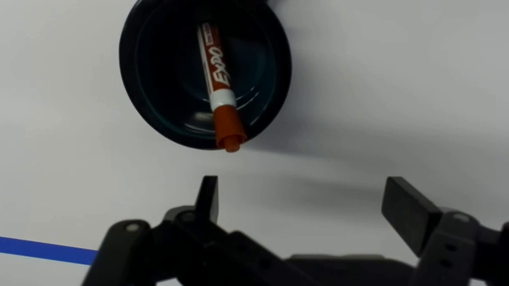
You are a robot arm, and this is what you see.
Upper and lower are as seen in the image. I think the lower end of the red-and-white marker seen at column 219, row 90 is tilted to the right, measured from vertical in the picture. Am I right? Yes.
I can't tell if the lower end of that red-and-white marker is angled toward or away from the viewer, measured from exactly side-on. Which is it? Toward.
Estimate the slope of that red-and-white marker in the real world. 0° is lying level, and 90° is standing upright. 46°.
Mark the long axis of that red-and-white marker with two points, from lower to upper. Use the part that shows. column 233, row 151 and column 204, row 22
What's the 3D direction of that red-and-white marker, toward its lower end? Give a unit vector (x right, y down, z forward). x=0.23, y=0.87, z=-0.44
